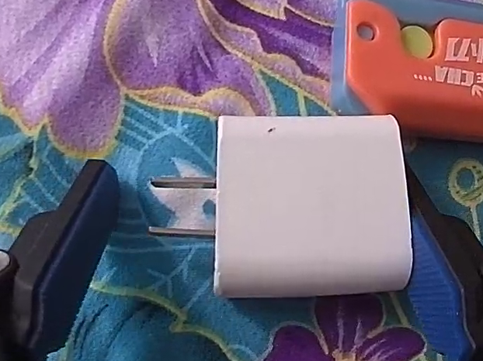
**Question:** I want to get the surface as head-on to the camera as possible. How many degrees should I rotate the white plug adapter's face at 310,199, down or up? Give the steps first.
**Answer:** Normal (right, down, forward): [-0.04, -0.25, -0.97]
Result: turn it 12 degrees down

